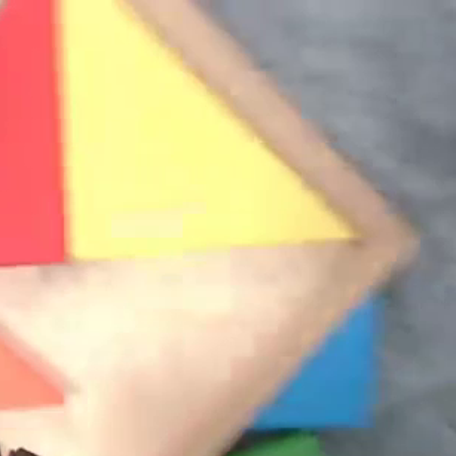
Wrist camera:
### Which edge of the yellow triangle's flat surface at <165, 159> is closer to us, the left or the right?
The left edge

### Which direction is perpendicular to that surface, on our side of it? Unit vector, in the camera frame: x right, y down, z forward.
[0.33, 0.04, -0.94]

